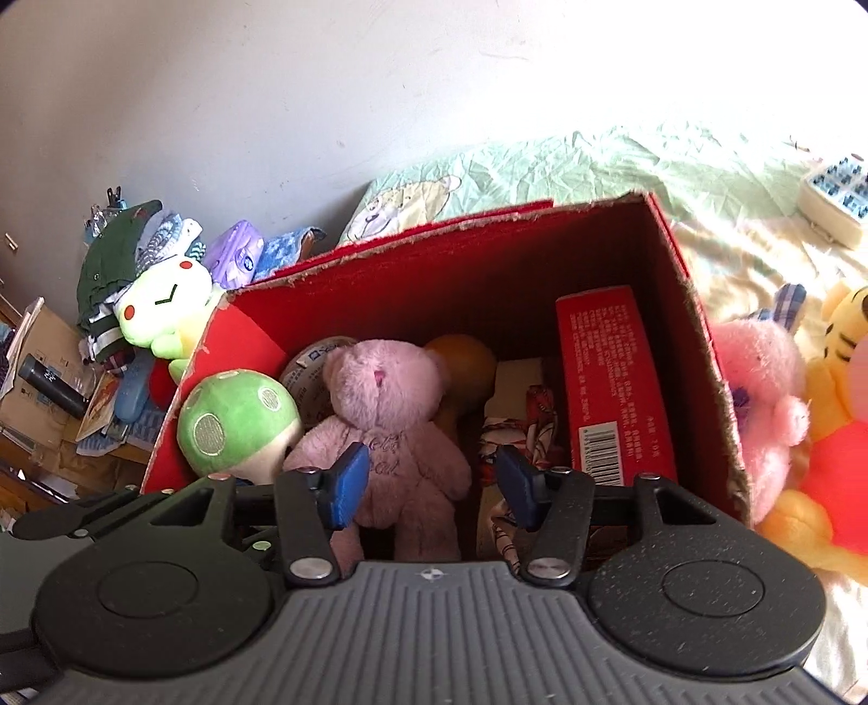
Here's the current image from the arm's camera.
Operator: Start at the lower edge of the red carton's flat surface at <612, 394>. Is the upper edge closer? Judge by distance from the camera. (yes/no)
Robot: No.
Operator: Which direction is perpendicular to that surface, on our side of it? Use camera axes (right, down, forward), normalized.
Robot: [-0.42, -0.58, -0.69]
